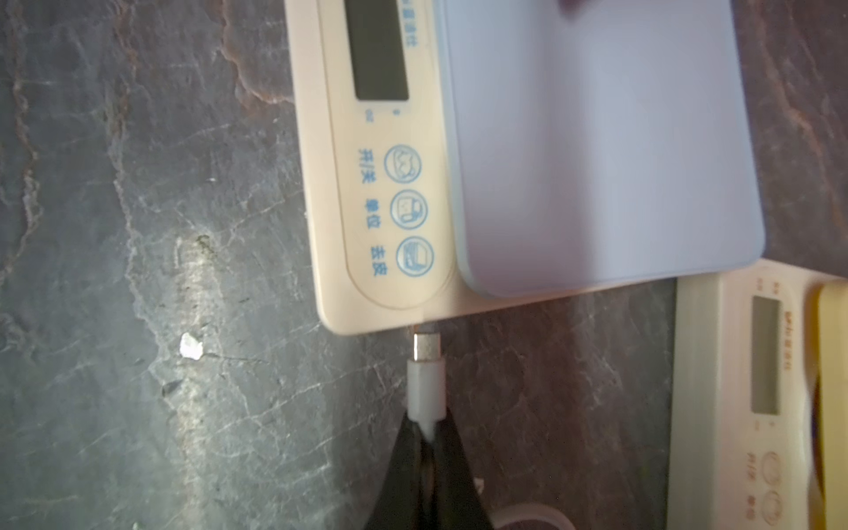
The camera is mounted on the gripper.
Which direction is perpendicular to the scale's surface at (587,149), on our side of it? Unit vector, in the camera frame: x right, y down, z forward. [0.22, -0.05, -0.97]
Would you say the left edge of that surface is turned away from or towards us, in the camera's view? towards
